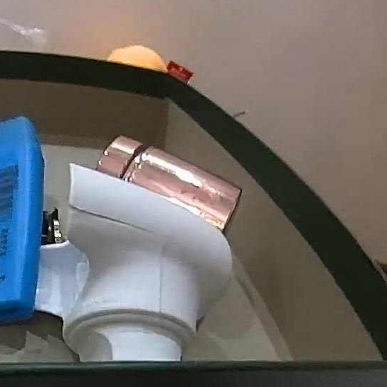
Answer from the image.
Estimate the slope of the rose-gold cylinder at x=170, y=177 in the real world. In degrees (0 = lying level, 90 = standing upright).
2°
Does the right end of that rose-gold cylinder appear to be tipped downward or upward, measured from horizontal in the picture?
down
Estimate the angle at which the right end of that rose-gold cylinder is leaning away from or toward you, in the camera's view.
7° toward
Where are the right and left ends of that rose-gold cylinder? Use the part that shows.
x=234, y=211 and x=104, y=148
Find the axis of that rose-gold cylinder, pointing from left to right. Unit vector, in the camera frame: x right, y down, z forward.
(0.90, 0.43, -0.07)
